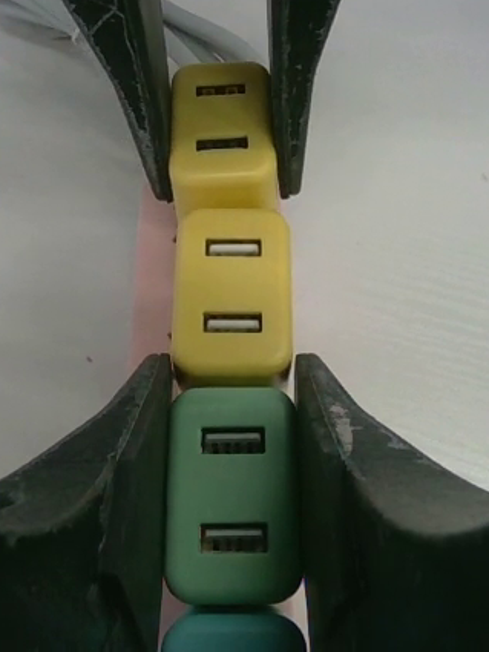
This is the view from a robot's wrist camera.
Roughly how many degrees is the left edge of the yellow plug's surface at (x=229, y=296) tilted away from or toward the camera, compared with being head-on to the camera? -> away by 2 deg
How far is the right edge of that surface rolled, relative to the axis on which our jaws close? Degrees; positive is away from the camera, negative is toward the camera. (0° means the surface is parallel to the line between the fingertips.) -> -1
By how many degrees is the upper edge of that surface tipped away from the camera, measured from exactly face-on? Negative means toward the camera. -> 26
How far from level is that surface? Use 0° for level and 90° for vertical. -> 2 deg
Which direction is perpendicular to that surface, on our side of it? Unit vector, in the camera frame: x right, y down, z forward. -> [-0.01, -0.40, -0.92]
